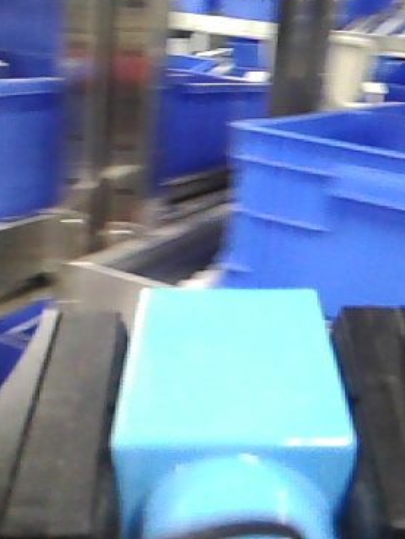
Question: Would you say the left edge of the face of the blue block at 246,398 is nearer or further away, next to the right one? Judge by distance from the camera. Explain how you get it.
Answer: Normal (right, down, forward): [0.08, -0.84, -0.54]
Result: Nearer

